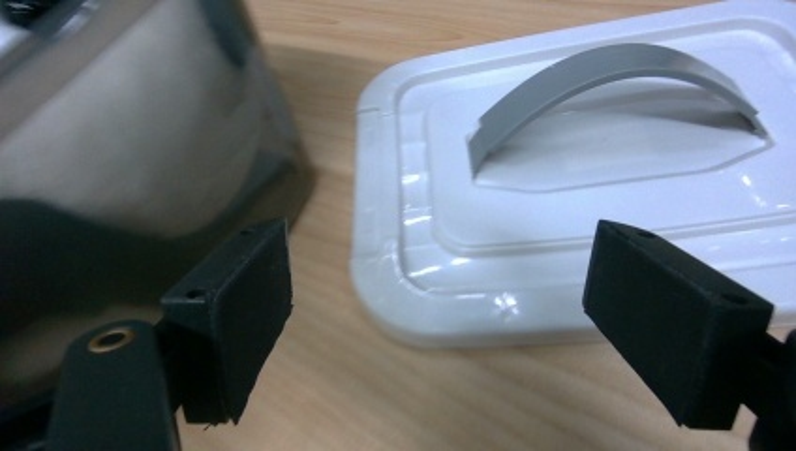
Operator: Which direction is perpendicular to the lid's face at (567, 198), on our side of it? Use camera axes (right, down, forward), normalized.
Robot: x=-0.18, y=-0.54, z=-0.82
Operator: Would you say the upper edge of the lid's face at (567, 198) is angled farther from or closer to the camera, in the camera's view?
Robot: farther
